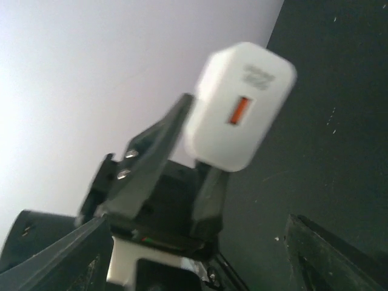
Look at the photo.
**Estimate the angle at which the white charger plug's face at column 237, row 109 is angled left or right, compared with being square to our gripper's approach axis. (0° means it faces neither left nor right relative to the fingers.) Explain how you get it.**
Normal (right, down, forward): (0.07, 0.32, -0.94)
Fingers: (0.01, -0.43, 0.90)
Result: 5 degrees right

